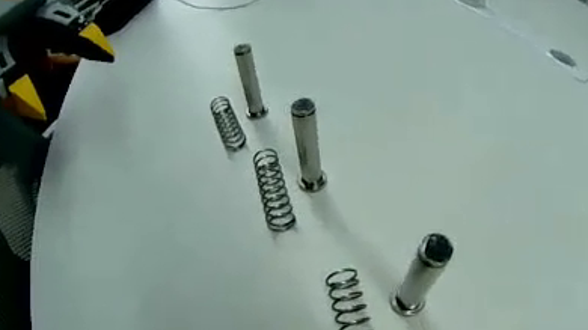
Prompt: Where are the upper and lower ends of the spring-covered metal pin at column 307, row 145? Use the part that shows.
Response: column 302, row 98 and column 313, row 191

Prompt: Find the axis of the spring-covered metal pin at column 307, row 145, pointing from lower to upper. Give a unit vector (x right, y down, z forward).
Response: (-0.13, -0.65, -0.75)

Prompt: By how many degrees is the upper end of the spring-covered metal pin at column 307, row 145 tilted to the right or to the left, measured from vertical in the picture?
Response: left by 7 deg

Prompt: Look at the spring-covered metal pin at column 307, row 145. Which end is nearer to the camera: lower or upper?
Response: upper

